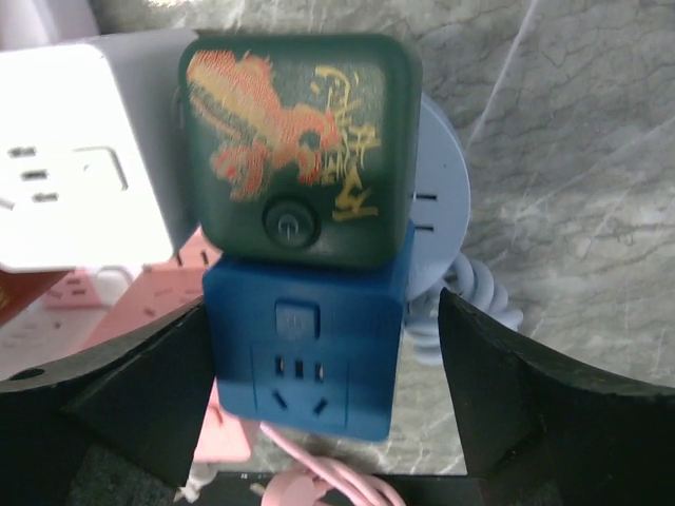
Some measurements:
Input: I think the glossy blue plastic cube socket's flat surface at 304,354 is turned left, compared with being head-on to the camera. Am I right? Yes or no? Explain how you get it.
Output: Normal (right, down, forward): [-0.20, 0.42, -0.89]
Result: Yes.
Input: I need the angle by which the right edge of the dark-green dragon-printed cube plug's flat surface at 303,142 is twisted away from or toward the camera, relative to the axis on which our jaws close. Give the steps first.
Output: Normal (right, down, forward): [-0.19, 0.42, -0.89]
Line between the fingertips: [1.00, 0.00, -0.03]
Result: Toward by 9 degrees.
